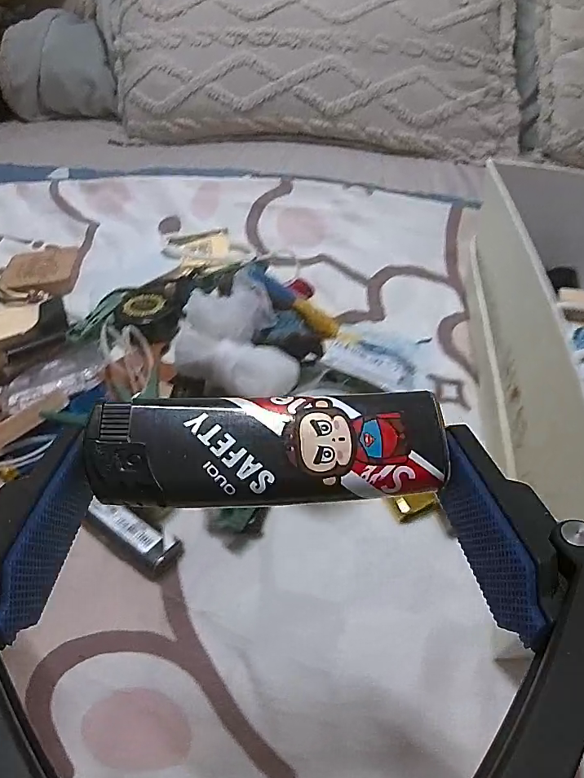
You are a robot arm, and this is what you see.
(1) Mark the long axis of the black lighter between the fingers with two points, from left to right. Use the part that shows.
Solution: (x=83, y=452) and (x=447, y=439)
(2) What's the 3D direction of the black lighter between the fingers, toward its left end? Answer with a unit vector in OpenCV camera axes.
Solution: x=-1.00, y=0.04, z=-0.07
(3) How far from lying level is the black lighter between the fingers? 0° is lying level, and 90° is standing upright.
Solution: 0 deg
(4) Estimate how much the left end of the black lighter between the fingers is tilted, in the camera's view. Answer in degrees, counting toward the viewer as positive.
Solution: 1
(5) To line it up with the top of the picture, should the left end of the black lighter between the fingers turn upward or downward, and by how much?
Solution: turn it 2 deg up
